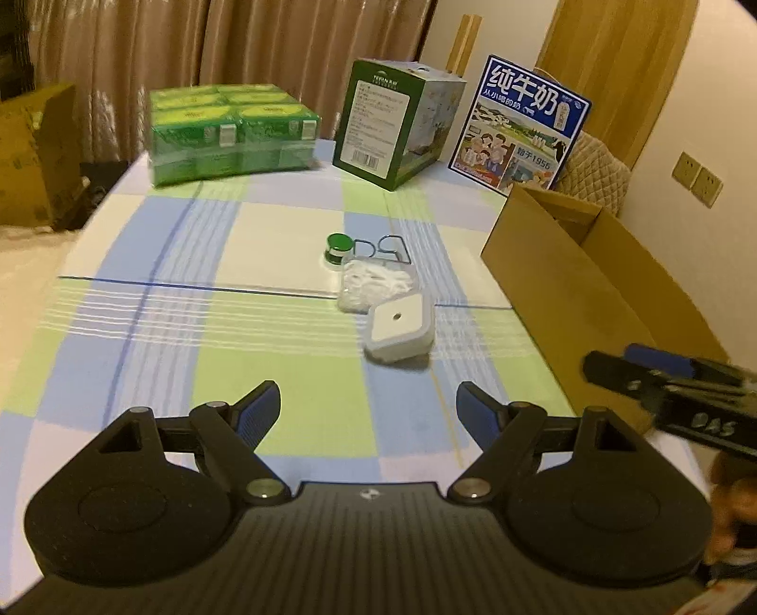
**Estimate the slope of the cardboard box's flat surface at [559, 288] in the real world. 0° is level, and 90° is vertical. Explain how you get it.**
Normal (right, down, forward): (-0.95, 0.04, -0.31)
Up: (0.26, -0.68, -0.69)
Result: 87 degrees

